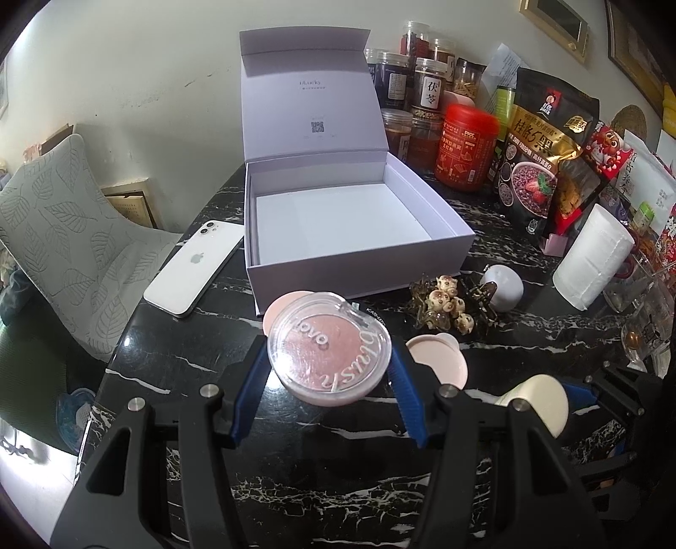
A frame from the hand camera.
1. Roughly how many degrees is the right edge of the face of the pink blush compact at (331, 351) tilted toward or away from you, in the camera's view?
Away by 2 degrees
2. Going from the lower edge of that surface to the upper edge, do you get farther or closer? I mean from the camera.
Farther
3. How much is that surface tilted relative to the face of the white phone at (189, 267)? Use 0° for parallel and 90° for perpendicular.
2 degrees
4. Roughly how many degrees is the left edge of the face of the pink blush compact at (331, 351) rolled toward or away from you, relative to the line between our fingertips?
0 degrees
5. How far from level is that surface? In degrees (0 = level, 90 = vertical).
0 degrees
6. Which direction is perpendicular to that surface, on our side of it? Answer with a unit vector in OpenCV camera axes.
[0.04, -0.68, -0.73]
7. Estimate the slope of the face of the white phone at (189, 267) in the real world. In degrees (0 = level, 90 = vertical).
1 degree
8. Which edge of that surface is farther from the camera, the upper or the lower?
Upper
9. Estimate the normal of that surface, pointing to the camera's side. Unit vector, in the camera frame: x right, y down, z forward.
[0.07, -0.68, -0.73]
